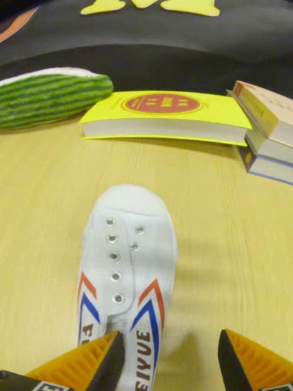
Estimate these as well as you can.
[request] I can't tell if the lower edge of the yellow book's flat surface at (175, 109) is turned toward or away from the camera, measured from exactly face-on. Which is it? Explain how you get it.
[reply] Normal (right, down, forward): [-0.07, -0.64, -0.76]
Result: toward
